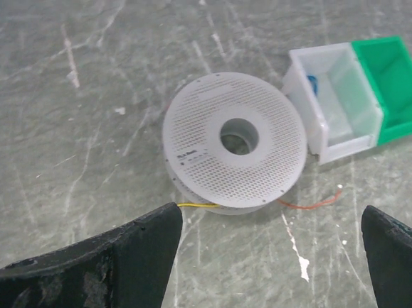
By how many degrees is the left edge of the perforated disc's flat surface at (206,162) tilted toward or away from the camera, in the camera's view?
Toward by 6 degrees
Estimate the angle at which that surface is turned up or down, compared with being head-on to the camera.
Up by 18 degrees
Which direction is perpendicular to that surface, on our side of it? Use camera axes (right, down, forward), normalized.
(0.10, -0.32, -0.94)
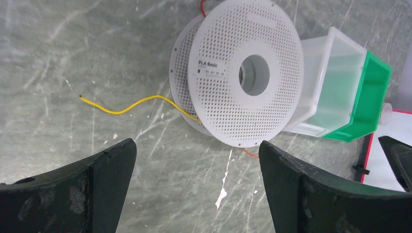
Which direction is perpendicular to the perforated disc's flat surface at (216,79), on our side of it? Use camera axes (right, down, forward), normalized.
(0.49, 0.15, -0.86)
